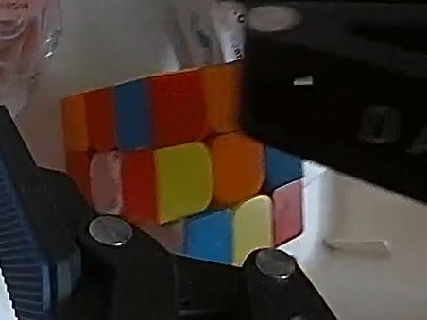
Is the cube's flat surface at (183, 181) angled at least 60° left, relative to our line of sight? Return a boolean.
false
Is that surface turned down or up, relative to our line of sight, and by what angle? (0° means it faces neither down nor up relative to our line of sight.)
0°
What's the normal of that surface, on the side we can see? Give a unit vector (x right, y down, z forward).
[0.63, -0.04, -0.78]
